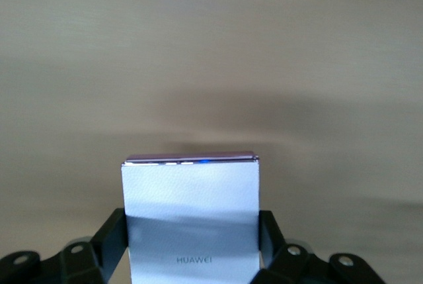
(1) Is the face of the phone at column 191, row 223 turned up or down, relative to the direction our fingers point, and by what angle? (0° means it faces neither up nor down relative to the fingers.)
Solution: 1 degree down
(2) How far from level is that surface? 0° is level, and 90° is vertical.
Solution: 4 degrees
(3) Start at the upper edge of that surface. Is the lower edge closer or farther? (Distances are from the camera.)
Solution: farther
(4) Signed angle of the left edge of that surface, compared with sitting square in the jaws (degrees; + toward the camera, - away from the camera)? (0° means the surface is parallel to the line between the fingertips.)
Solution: 0
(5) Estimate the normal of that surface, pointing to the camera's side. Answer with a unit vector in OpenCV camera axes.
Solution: x=0.00, y=0.19, z=-0.98
